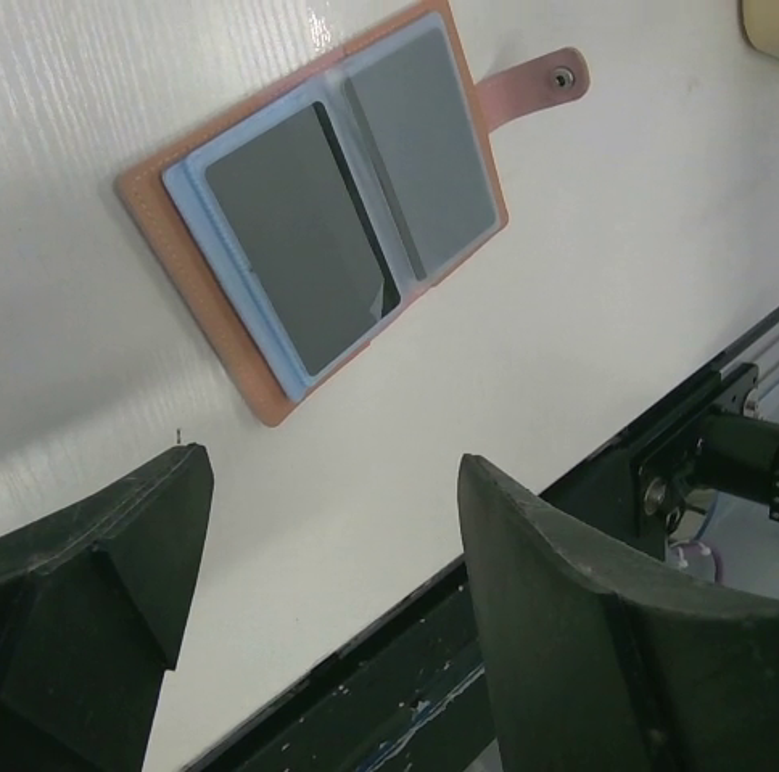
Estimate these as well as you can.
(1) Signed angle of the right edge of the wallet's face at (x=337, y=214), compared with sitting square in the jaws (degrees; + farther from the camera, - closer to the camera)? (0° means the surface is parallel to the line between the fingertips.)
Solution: 39
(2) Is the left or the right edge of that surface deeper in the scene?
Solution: The right edge.
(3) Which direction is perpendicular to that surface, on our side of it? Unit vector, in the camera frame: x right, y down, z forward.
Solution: [0.66, 0.19, -0.73]
